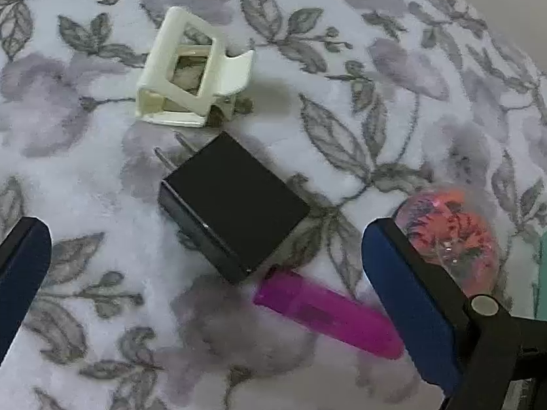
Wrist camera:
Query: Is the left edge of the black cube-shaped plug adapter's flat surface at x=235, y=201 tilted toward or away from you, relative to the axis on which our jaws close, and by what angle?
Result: toward by 6 degrees
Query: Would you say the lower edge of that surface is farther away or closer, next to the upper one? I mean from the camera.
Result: closer
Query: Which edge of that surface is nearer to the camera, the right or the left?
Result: left
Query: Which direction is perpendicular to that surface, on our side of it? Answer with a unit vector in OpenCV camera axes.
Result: [0.26, -0.35, -0.90]
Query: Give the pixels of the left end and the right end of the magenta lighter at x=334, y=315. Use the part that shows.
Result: x=262, y=279 and x=406, y=347
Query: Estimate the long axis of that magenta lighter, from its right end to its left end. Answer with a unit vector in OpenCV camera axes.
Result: [-0.85, -0.49, -0.19]
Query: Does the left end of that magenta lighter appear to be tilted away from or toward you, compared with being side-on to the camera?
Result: toward
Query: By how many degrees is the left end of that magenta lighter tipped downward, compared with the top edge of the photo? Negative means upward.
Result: -25
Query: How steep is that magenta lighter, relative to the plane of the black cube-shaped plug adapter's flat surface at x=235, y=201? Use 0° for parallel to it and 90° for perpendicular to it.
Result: 7 degrees
